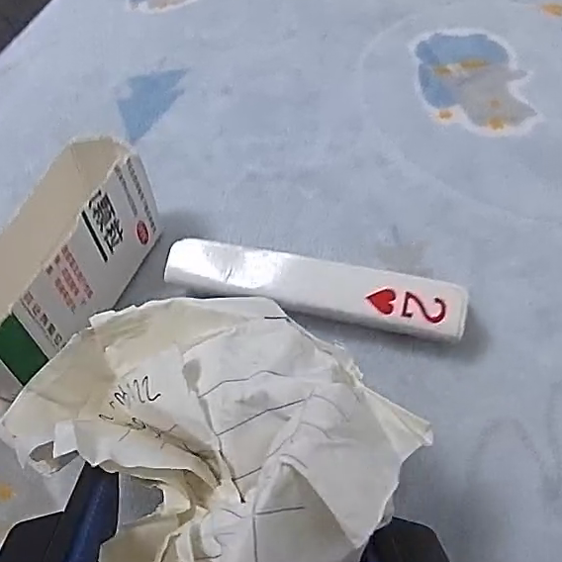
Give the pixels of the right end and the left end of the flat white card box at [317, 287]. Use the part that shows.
[467, 321] and [167, 256]
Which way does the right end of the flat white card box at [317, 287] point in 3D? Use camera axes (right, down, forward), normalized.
[0.94, 0.20, -0.29]
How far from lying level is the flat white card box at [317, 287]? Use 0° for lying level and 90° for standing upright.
0 degrees
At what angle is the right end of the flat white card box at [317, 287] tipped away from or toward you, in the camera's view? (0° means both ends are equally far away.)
toward by 14 degrees
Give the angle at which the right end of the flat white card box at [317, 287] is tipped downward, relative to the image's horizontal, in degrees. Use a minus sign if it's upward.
12
